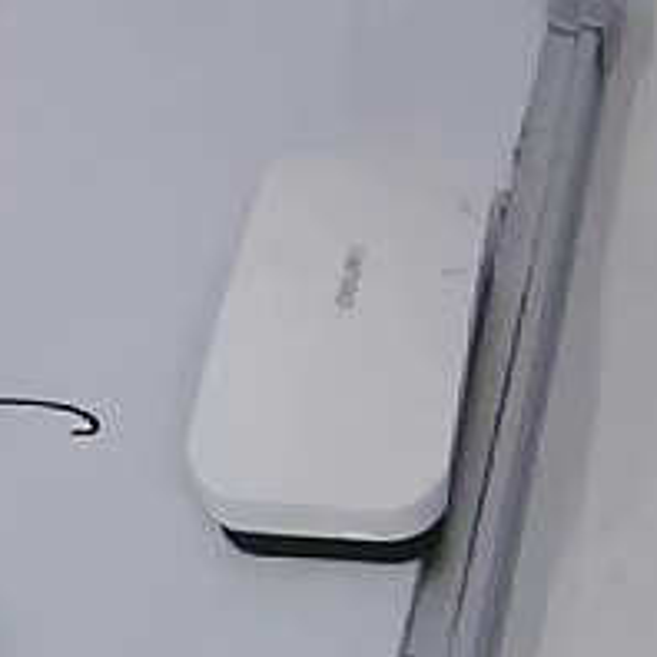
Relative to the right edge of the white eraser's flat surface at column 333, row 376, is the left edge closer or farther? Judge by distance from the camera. Farther.
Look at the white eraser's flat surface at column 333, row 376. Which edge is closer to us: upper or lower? Lower.
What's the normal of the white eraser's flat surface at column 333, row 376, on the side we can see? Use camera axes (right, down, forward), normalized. [-0.11, -0.72, -0.69]
